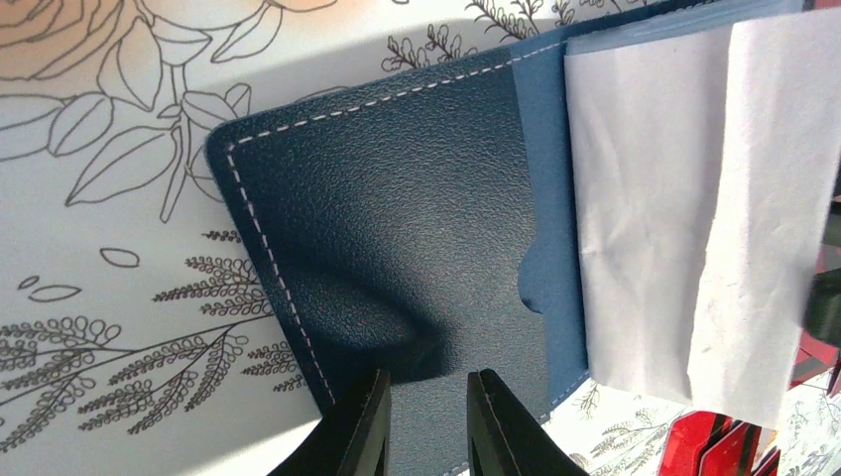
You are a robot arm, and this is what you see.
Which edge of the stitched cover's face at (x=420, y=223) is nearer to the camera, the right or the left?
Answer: Left
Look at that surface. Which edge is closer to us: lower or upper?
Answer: Upper
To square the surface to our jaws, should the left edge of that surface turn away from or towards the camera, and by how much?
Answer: Turn it away from the camera by 29°
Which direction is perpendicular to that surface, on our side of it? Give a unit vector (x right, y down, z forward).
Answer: x=0.47, y=0.27, z=-0.84
